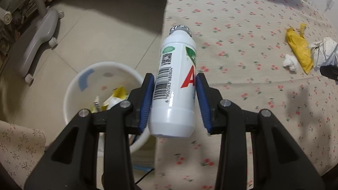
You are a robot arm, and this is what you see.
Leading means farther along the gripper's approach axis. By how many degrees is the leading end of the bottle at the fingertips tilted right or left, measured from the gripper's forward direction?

right by 5 degrees

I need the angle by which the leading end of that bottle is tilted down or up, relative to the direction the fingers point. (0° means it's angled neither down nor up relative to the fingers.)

up by 33 degrees

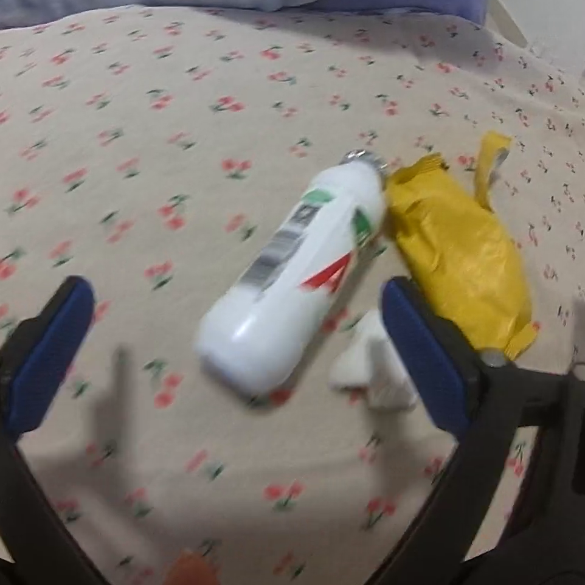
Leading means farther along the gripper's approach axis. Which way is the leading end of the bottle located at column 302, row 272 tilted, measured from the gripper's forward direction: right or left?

right

